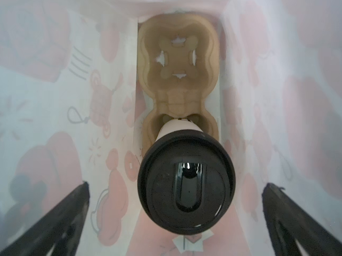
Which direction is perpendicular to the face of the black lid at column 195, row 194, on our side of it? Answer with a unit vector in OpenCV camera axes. x=0.03, y=0.39, z=-0.92
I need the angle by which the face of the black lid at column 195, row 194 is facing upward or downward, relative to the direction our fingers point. upward by 14 deg
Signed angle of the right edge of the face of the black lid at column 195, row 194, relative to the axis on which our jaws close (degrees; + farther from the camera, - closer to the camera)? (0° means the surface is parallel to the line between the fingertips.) 2
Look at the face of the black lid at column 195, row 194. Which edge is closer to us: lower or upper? the upper edge
